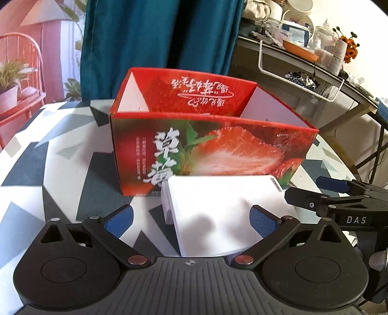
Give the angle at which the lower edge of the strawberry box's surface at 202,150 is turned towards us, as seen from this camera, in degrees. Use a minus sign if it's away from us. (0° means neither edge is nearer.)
-38
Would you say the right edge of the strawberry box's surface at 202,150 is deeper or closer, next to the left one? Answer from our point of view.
deeper
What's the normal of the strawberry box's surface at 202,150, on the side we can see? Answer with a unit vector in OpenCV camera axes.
[0.21, 0.63, -0.75]
